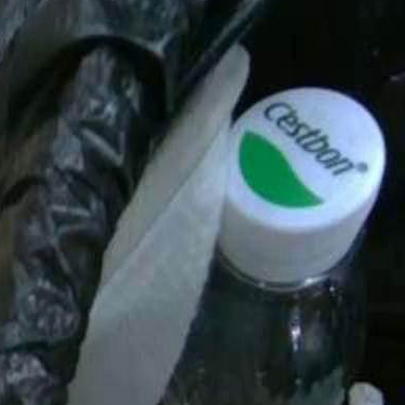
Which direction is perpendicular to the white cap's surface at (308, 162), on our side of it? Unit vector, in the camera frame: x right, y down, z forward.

x=0.17, y=-0.60, z=-0.78

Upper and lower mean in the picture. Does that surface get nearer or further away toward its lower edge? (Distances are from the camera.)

nearer

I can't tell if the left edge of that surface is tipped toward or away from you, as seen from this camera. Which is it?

toward me

